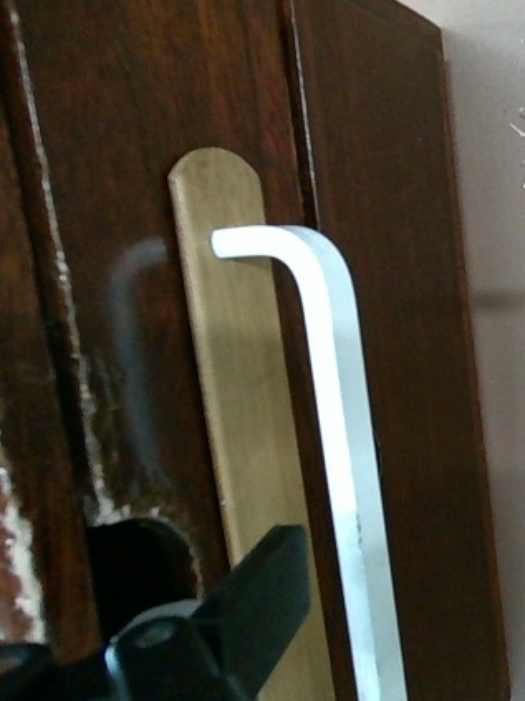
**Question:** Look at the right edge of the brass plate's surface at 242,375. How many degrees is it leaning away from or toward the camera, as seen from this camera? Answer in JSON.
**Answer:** {"direction": "away", "degrees": 45}

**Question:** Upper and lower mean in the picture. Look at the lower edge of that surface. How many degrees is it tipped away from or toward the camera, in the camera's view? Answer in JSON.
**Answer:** {"direction": "toward", "degrees": 1}

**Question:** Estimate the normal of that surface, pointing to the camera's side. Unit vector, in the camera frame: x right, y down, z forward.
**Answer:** (0.72, -0.04, -0.69)

